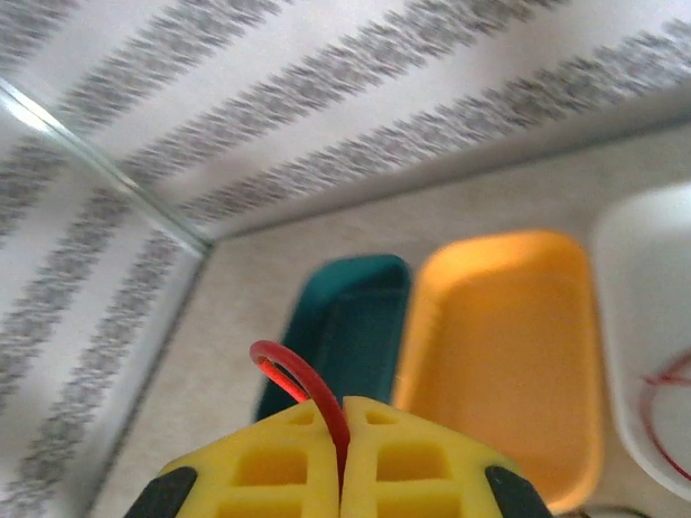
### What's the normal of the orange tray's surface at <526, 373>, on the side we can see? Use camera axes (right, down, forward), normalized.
x=-0.56, y=-0.54, z=-0.63

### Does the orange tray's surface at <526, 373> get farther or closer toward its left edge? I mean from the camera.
farther

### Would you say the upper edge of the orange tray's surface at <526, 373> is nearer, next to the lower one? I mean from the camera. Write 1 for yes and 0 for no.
0

